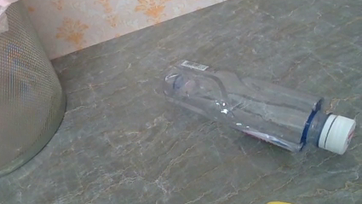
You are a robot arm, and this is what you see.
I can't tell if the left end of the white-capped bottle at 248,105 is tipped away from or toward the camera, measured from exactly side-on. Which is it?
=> Away from the camera
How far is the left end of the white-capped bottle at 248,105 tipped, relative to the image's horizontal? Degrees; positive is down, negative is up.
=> -20
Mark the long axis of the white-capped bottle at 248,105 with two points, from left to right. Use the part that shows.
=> 166,75 and 349,141
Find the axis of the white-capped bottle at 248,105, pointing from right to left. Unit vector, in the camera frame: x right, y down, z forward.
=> x=-0.81, y=-0.34, z=0.48
